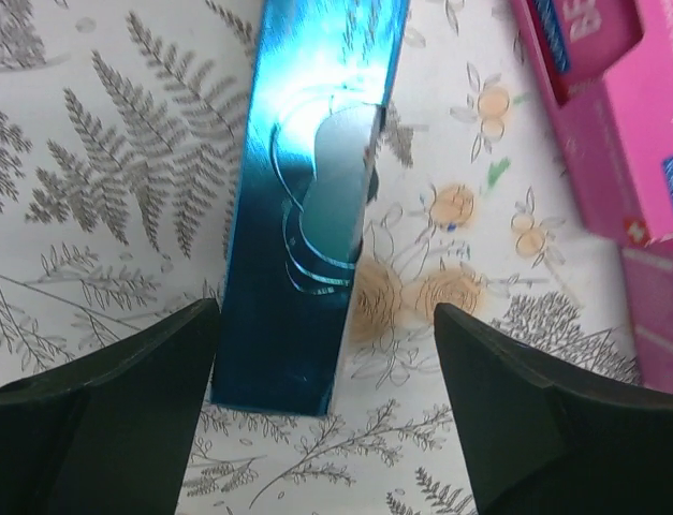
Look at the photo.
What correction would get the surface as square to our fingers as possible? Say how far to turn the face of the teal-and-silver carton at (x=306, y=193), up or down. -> Turn it down by 37°
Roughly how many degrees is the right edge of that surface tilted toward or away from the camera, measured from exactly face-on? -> Away from the camera by 1°
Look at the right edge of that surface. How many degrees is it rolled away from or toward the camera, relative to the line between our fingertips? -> Away from the camera by 4°
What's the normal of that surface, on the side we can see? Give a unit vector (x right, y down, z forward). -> (0.09, 0.21, -0.97)
